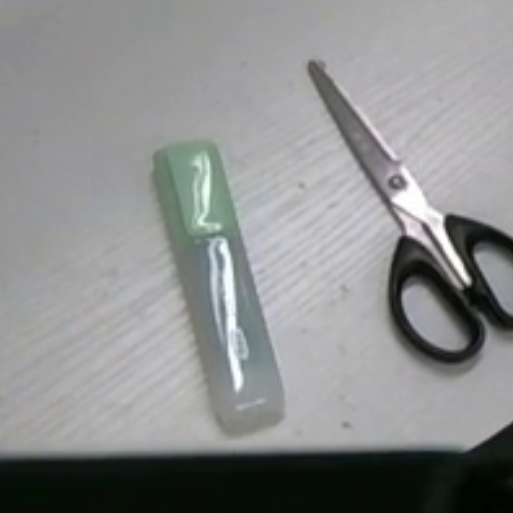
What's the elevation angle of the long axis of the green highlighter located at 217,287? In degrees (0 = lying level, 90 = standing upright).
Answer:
5°.
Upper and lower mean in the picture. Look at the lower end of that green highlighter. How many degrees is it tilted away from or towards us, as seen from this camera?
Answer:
16° towards.
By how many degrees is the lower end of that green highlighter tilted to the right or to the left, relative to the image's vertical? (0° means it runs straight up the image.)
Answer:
15° right.
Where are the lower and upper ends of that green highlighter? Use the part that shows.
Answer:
255,430 and 180,142
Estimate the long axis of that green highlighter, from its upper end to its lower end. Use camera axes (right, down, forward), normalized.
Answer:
x=0.24, y=0.92, z=-0.30
